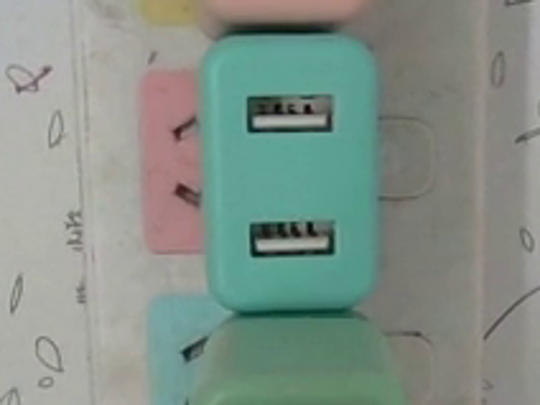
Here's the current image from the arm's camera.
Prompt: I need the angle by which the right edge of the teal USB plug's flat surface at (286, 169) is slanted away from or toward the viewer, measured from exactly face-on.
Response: Away by 2°

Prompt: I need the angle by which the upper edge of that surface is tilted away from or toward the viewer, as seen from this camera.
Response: Toward by 2°

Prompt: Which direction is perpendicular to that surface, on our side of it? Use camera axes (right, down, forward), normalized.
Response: [0.01, 0.07, -1.00]

